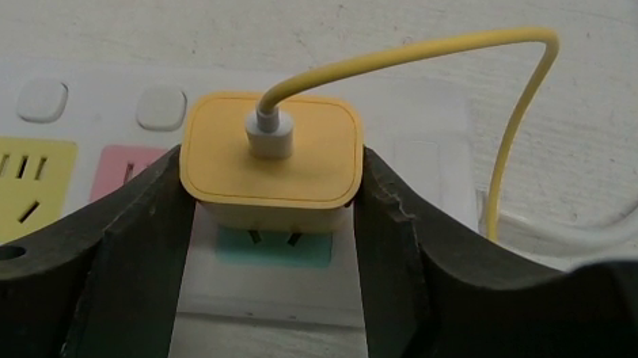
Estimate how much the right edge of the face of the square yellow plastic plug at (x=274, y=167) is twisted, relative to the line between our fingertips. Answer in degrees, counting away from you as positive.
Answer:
1
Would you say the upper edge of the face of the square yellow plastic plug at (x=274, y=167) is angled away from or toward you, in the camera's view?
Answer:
away
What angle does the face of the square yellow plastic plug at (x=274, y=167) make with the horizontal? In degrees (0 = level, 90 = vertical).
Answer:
1°
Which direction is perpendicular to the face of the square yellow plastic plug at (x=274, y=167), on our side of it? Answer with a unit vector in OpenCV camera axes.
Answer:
[0.06, -0.30, -0.95]
